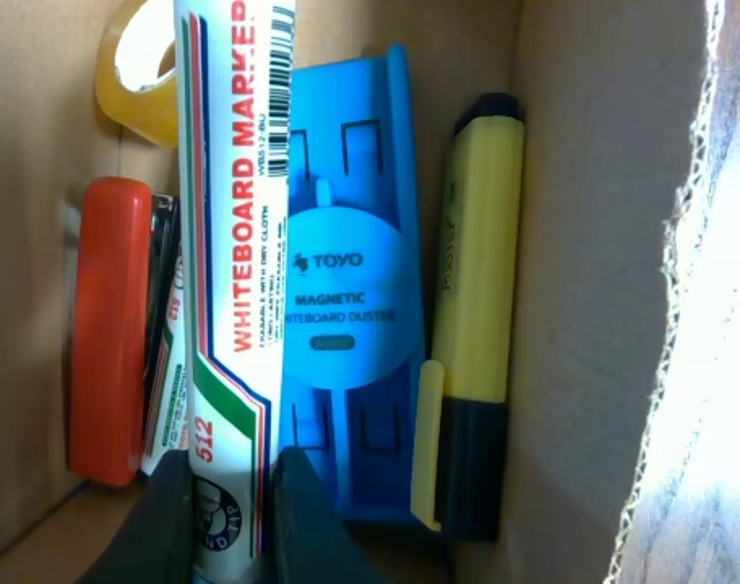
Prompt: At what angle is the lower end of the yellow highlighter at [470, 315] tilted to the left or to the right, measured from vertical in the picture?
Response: Left by 5 degrees.

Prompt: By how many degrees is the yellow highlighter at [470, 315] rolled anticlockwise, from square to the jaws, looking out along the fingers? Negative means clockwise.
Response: -9

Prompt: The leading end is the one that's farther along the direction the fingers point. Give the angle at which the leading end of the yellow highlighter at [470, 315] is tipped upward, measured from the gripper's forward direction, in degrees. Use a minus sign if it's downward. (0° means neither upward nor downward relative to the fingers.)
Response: 57

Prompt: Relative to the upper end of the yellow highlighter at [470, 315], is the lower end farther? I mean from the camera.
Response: No.

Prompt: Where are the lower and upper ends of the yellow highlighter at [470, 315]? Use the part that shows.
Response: [451, 536] and [487, 94]

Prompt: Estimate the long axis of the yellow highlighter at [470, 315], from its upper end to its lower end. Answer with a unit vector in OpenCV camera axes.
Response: (-0.10, 0.98, -0.15)

